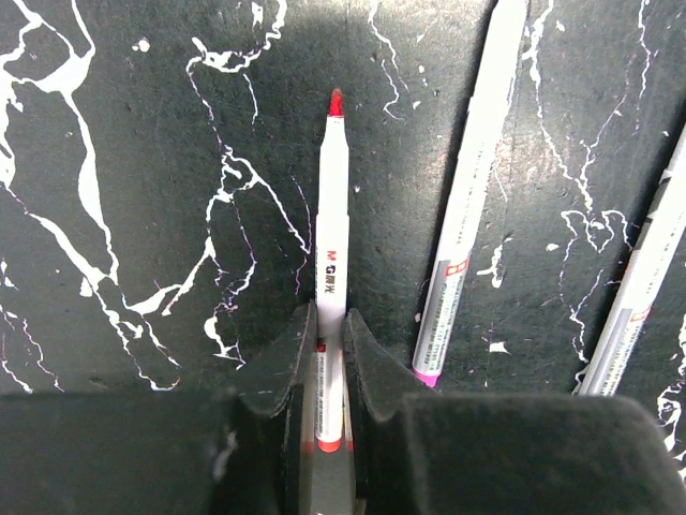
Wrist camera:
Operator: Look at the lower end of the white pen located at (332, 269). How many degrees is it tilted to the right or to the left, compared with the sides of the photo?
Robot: To the left by 1°.
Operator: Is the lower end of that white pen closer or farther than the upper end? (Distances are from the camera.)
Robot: Farther.
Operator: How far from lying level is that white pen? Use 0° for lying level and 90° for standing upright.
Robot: 5°.
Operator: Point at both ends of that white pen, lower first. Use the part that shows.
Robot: (329, 452) and (335, 89)
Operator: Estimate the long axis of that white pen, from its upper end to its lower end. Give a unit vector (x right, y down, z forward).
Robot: (-0.03, 0.93, 0.37)
